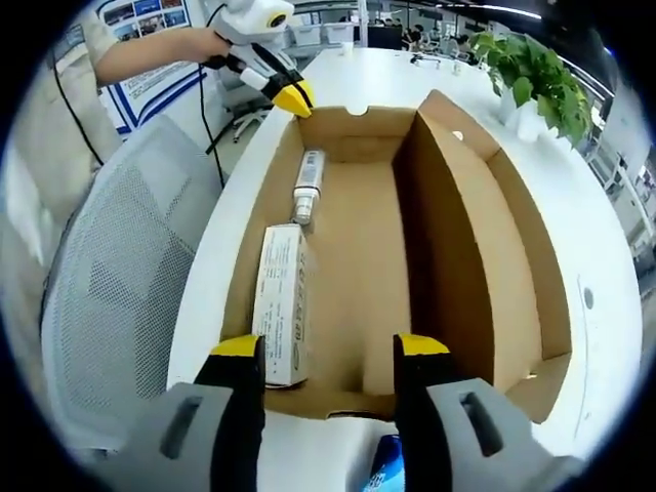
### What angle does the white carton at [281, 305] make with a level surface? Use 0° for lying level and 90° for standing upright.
3 deg

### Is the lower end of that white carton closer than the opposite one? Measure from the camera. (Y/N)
Y

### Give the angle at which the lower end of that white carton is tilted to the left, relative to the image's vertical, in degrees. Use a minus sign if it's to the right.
-1

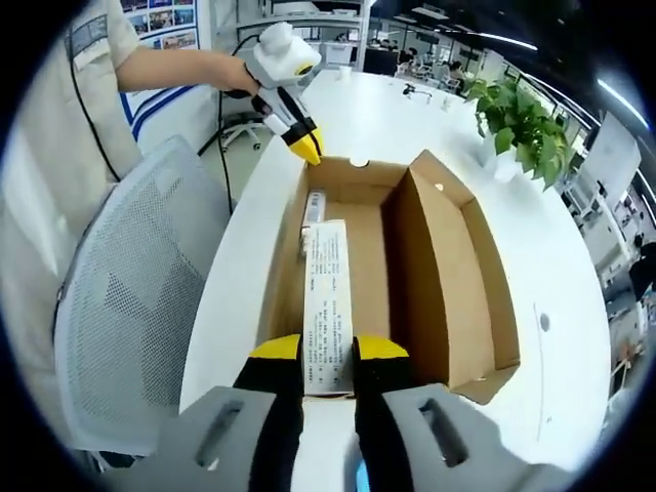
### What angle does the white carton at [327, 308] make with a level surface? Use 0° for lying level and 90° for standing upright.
2 deg

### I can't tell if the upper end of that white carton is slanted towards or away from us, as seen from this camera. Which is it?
away

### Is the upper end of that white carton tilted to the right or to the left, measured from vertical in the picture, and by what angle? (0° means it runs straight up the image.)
0 deg

